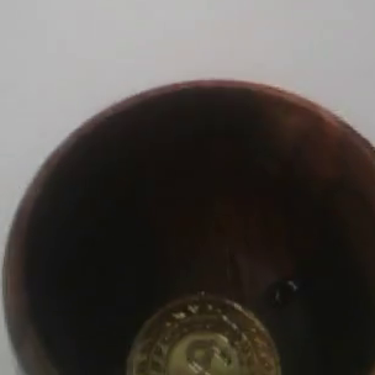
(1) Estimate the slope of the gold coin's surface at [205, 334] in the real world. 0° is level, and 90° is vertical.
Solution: 3°
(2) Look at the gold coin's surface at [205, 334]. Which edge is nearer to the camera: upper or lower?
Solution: lower
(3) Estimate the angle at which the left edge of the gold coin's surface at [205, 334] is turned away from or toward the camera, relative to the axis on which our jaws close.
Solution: 0°
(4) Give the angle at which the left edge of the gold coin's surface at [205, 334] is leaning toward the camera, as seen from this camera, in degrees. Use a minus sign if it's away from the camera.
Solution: 0
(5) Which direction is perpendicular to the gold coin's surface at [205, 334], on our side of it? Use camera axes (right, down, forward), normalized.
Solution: x=-0.03, y=-0.55, z=-0.83
